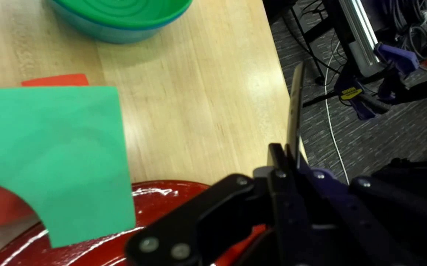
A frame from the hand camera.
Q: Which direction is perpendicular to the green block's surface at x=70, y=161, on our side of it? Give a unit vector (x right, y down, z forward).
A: x=0.40, y=-0.15, z=-0.91
